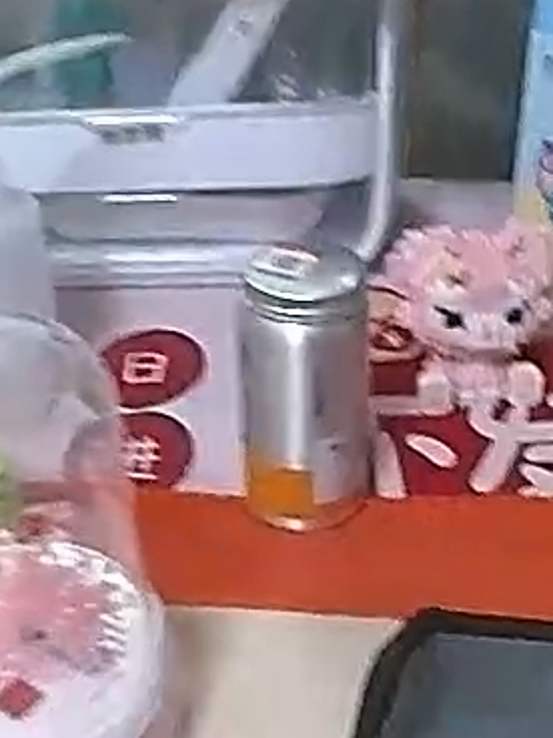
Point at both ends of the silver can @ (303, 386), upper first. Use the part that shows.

(298, 245) and (309, 527)

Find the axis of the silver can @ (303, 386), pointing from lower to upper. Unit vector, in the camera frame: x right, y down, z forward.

[-0.05, -0.87, -0.49]

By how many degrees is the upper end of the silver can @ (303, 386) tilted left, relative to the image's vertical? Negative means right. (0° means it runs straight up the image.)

2

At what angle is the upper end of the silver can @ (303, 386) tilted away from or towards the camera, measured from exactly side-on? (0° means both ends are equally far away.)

towards the camera by 31°

